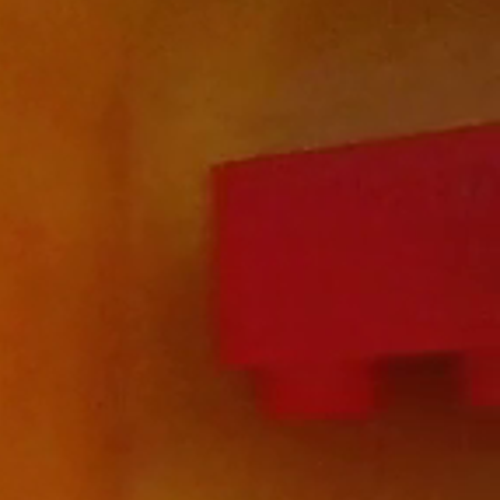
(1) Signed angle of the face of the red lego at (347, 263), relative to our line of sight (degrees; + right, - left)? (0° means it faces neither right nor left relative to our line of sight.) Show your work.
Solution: Normal (right, down, forward): [-0.10, -0.09, -0.99]
Result: -3
